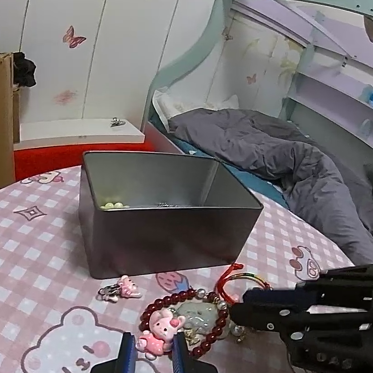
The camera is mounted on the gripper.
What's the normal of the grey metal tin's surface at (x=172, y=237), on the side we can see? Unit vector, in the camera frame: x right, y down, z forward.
x=0.38, y=0.53, z=-0.76
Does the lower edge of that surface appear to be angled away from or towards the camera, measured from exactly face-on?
Away.
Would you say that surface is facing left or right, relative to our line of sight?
Right.
